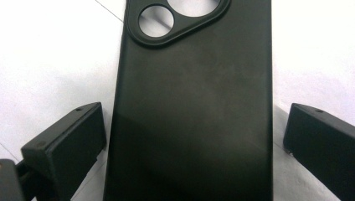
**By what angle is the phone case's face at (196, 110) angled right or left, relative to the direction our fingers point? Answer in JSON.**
{"direction": "left", "degrees": 1}

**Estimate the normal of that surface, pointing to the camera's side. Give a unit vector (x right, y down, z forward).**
(-0.01, -0.09, -1.00)

